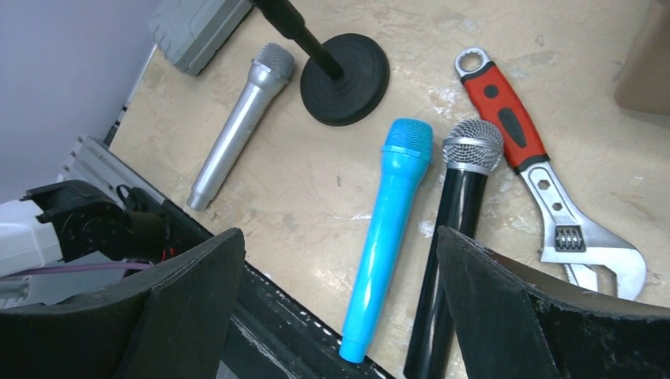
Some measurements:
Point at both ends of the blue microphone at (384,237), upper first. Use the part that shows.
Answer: (417,120) and (349,361)
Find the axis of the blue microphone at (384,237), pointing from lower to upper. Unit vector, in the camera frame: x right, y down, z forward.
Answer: (0.26, -0.96, -0.03)
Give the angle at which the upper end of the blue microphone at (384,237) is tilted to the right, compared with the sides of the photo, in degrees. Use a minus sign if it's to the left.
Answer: 16
